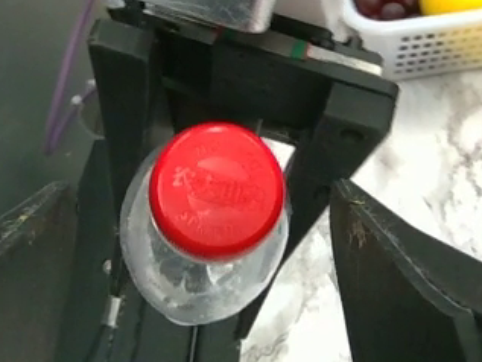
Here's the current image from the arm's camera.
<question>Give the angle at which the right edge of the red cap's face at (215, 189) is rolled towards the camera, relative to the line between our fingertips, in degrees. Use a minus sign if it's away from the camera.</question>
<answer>-1</answer>
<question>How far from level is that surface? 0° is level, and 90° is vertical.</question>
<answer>24 deg</answer>
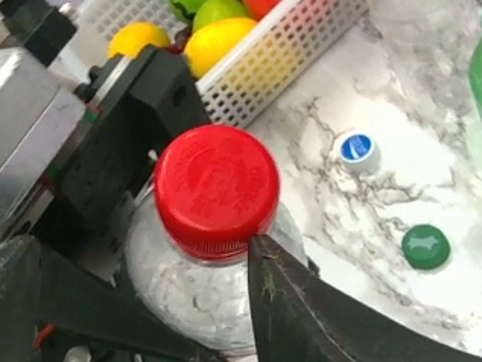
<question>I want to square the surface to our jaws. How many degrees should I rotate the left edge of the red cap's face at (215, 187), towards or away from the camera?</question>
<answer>turn it towards the camera by 5 deg</answer>
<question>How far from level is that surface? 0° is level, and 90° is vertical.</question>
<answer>30 deg</answer>
